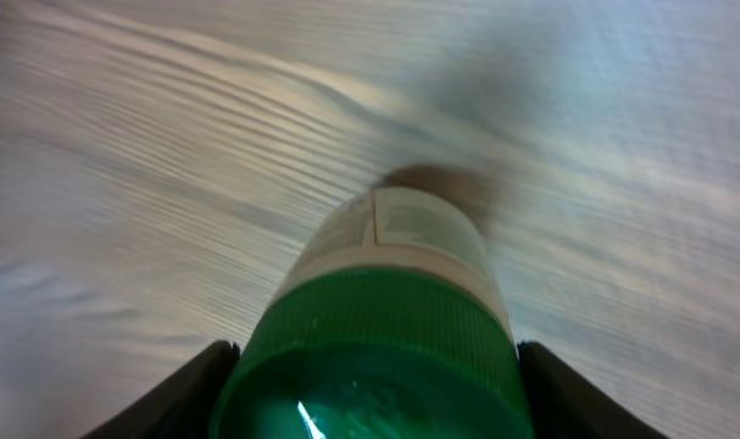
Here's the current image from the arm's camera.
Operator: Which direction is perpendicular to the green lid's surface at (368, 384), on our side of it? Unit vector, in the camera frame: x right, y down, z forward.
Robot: [-0.13, 0.30, -0.94]
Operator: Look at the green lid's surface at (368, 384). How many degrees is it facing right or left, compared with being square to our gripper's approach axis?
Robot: 5 degrees left
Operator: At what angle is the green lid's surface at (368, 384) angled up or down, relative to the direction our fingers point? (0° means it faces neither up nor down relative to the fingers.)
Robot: 7 degrees up
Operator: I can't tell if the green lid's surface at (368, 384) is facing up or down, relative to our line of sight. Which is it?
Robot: Down
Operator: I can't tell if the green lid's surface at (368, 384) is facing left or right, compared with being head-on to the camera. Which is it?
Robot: Left
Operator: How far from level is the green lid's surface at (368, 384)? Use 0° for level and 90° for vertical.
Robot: 10 degrees
